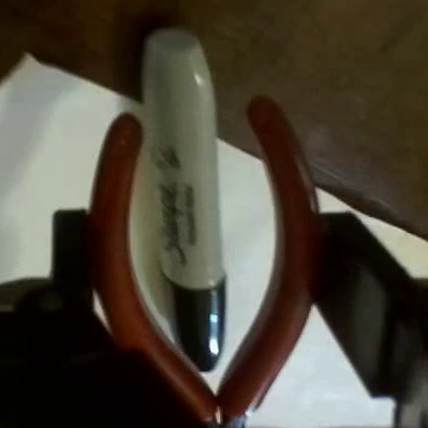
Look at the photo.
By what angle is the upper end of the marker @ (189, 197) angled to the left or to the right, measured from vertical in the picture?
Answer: 4° left
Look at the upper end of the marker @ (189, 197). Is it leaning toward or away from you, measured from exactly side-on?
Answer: toward
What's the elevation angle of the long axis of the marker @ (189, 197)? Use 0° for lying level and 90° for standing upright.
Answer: 3°
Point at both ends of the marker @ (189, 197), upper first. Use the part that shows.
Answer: (176, 28) and (202, 370)
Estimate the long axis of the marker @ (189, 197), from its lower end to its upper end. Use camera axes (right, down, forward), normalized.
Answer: [-0.03, -0.72, -0.69]
